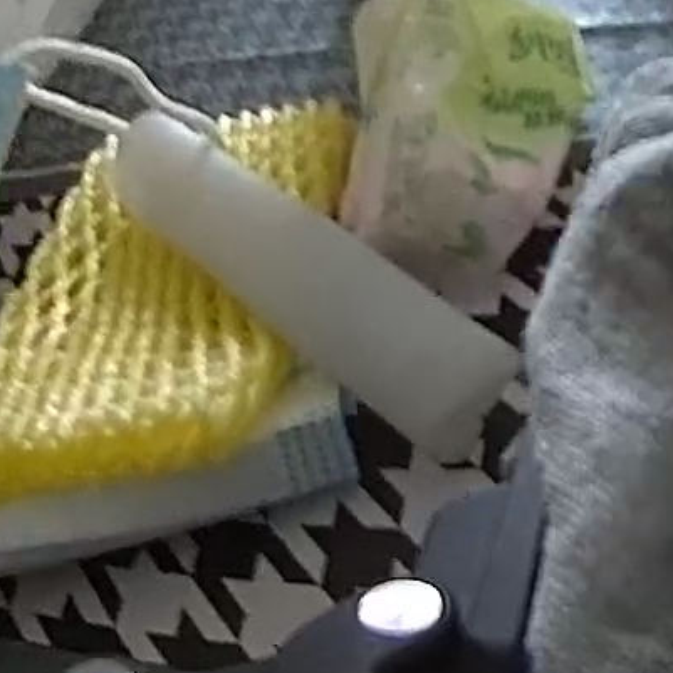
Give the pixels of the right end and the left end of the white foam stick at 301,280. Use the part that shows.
490,419 and 121,131
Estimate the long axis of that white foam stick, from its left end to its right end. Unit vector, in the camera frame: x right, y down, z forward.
[0.66, 0.50, -0.55]
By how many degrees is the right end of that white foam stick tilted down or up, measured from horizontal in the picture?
down by 38 deg
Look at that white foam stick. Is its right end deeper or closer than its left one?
closer
